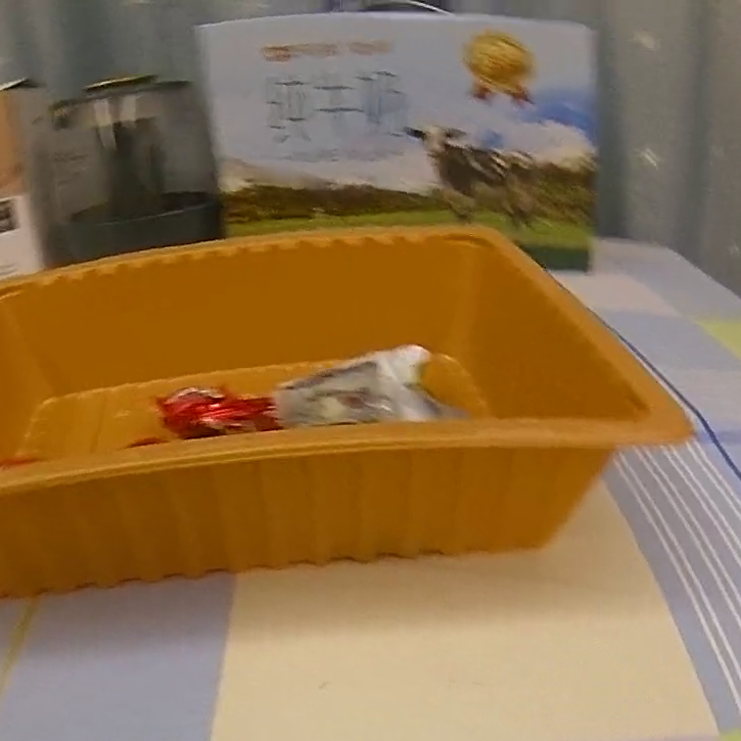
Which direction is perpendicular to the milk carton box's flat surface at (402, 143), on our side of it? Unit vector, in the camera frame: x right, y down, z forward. x=0.09, y=0.36, z=-0.93
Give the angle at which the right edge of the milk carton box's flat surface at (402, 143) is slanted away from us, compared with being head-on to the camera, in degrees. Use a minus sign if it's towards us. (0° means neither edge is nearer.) 8
